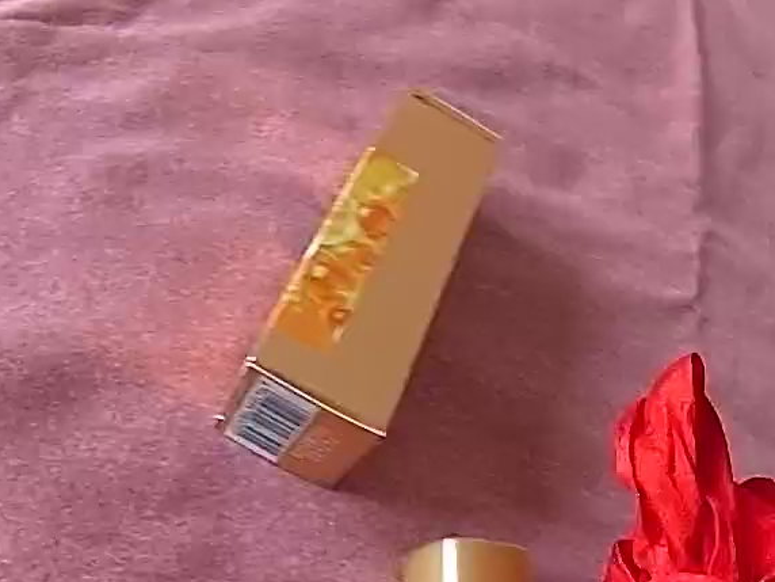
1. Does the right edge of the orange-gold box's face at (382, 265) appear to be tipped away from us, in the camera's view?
Yes.
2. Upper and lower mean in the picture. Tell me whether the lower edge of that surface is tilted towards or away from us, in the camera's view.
Towards.
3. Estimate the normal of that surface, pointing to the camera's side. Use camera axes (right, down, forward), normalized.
(0.43, -0.52, -0.73)
